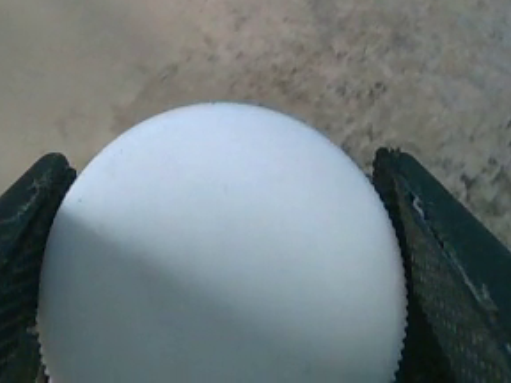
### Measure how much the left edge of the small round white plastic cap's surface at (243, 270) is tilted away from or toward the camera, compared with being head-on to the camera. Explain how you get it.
Normal (right, down, forward): x=0.05, y=-0.12, z=-0.99
Result: toward by 2 degrees

